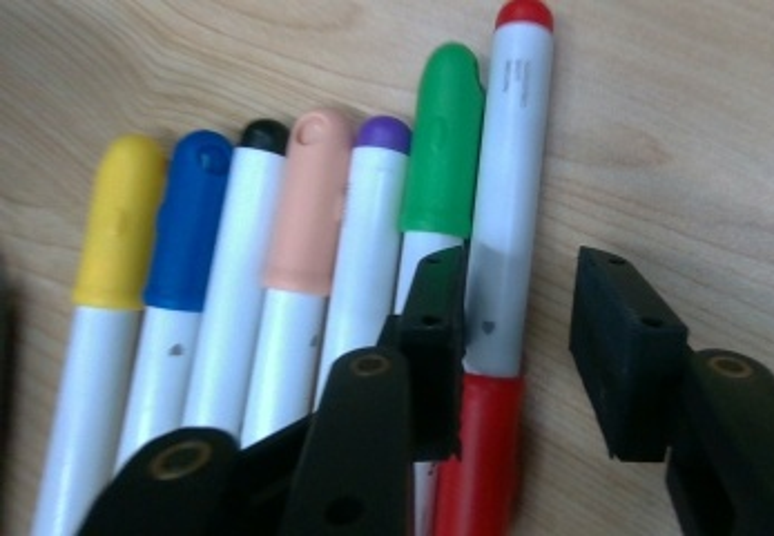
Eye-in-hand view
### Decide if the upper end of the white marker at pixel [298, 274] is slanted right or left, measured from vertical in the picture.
right

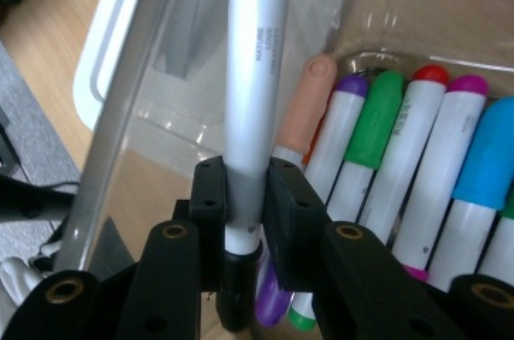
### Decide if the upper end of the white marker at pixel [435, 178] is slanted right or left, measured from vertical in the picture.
right

